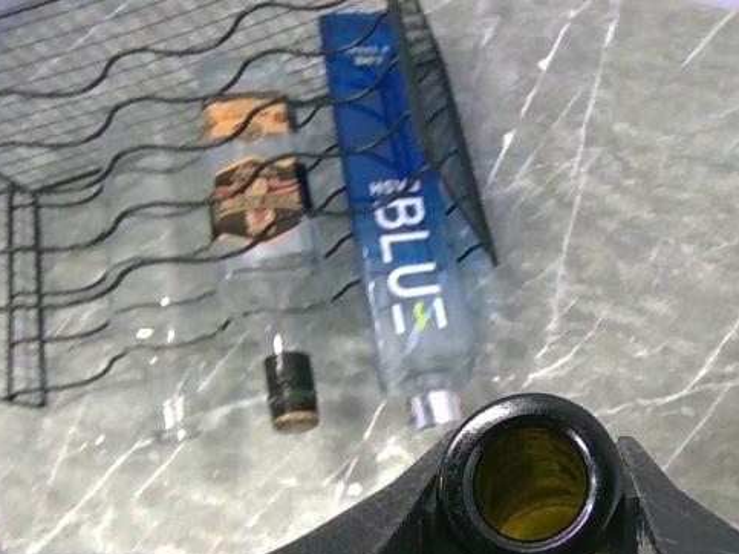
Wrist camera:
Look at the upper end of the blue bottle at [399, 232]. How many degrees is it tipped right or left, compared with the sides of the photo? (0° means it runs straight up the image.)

Left by 12 degrees.

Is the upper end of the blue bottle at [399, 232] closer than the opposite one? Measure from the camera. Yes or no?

No.

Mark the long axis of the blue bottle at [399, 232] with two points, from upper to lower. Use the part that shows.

[351, 13] and [441, 425]

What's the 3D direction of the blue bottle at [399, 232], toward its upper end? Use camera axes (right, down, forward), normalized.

x=-0.16, y=-0.87, z=0.46

